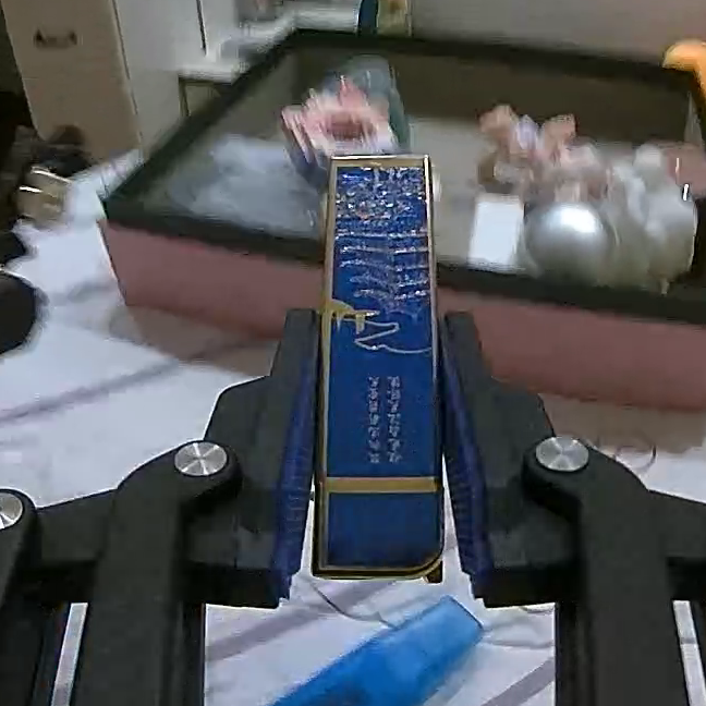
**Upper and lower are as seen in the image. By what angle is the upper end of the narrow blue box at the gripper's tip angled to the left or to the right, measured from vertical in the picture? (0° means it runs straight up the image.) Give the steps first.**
Ends: upper (x=377, y=150); lower (x=378, y=580)
Result: 0°

